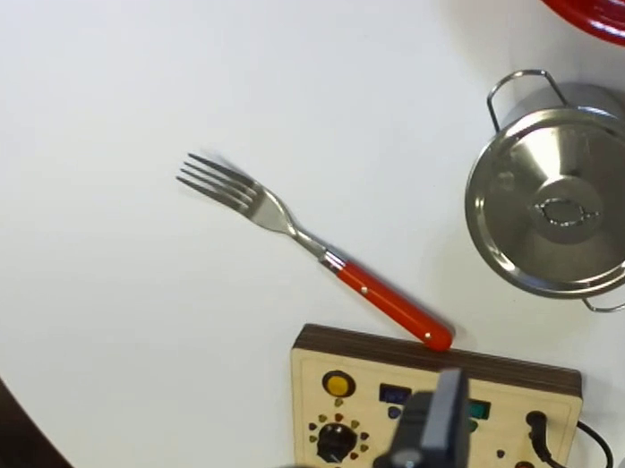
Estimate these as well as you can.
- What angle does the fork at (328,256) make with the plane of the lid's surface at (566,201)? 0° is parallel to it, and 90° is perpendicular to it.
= 4°
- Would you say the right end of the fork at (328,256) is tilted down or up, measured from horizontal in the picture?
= Down
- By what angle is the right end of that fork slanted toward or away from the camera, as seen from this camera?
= 1° toward the camera
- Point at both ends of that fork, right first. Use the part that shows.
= (450,345) and (188,154)
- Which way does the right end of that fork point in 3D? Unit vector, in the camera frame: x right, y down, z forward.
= (0.80, 0.60, -0.06)
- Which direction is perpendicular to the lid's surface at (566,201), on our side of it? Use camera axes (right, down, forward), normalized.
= (-0.31, 0.45, -0.84)
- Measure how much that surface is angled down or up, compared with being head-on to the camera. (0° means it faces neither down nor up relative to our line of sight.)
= 24° down
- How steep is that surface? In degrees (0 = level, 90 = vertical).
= 1°
